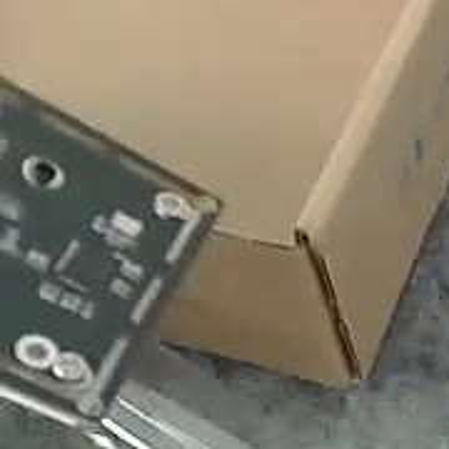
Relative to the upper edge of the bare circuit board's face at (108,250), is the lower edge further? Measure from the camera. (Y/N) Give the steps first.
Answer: Normal (right, down, forward): (0.11, -0.27, -0.96)
Result: N
